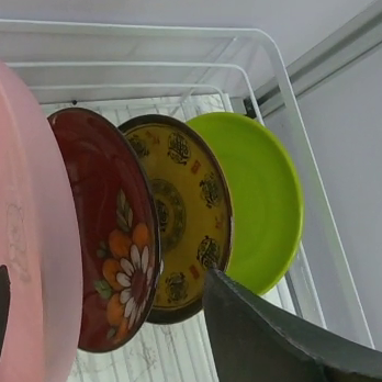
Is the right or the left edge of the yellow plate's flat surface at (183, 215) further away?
the left edge
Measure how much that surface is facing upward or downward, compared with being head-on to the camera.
downward by 4 degrees
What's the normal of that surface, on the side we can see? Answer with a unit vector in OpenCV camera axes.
x=-0.65, y=0.02, z=-0.76
